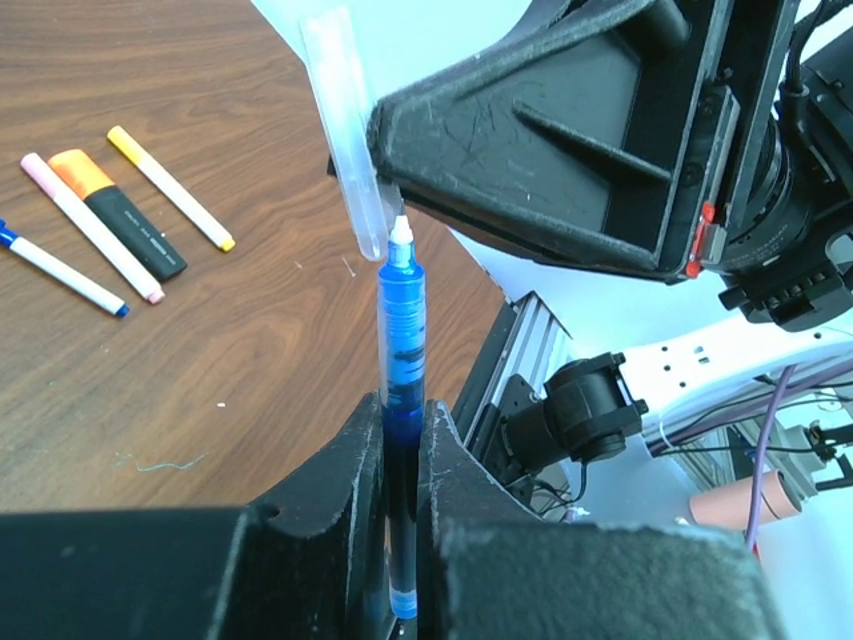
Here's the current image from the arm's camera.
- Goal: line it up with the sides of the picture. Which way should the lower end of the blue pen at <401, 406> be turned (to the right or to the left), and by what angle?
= 0°
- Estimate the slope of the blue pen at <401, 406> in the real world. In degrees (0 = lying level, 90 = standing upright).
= 42°
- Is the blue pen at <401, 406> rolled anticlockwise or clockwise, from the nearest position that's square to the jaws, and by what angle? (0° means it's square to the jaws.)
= clockwise by 1°
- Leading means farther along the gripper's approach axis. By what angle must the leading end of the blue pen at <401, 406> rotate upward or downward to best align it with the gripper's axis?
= turn it down by 63°
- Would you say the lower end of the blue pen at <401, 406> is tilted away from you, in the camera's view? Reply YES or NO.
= YES
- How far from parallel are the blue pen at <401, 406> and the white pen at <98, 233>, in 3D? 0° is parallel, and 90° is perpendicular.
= 44°
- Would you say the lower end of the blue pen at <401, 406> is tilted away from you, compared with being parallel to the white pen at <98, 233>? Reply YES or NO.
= YES
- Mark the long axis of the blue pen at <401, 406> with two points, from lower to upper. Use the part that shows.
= <401, 619> and <402, 215>
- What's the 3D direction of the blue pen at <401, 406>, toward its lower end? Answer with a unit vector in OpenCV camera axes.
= [-0.02, 0.94, 0.35]
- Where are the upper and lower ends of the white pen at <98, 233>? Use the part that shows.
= <25, 155> and <160, 300>
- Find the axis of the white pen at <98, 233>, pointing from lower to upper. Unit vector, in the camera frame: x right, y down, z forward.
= [-0.65, -0.75, -0.10]
